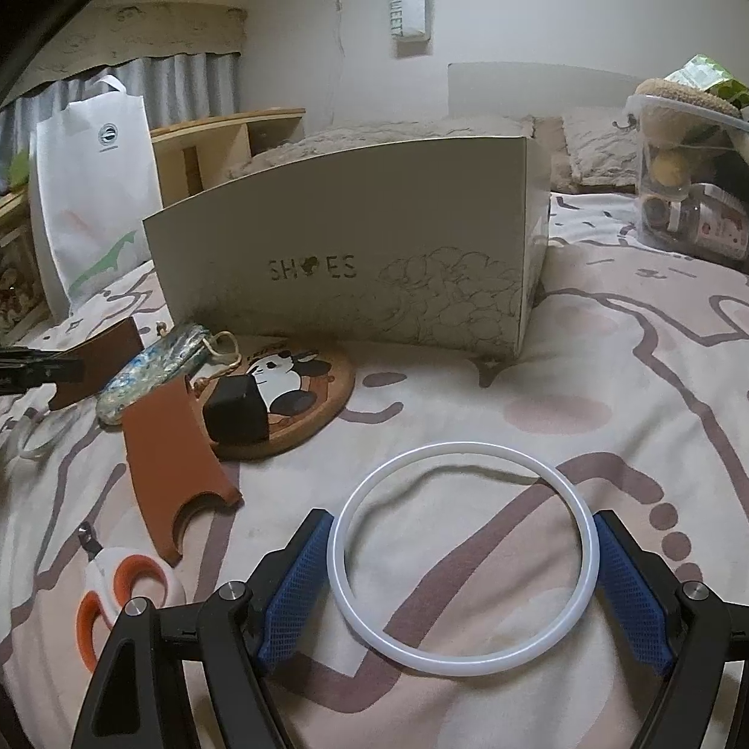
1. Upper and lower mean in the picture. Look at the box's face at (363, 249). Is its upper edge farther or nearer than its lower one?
nearer
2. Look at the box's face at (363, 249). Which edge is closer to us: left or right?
right
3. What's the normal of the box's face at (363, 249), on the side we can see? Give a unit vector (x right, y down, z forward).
[-0.42, 0.55, -0.72]
